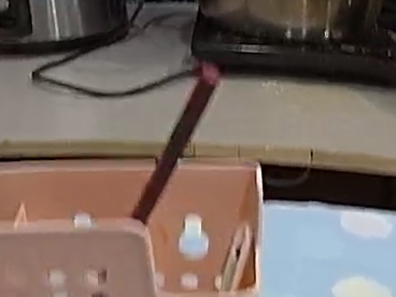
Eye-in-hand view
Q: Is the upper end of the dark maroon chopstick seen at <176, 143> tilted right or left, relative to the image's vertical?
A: Right.
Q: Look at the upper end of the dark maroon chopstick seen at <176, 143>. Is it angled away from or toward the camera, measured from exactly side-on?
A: Toward the camera.
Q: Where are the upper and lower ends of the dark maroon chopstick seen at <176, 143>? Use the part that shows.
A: <215, 65> and <137, 221>
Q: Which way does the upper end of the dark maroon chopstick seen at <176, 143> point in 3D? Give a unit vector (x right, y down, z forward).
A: x=0.44, y=-0.82, z=-0.37
